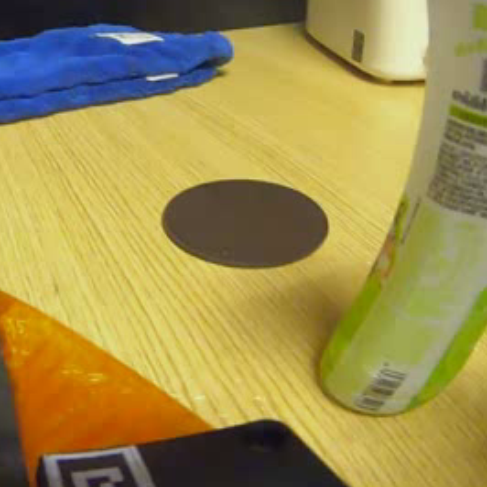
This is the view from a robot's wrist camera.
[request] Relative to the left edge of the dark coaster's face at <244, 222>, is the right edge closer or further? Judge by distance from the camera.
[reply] further
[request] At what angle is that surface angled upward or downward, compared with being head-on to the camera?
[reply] 55° up
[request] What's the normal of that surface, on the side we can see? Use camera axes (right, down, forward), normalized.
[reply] (0.12, -0.79, -0.60)
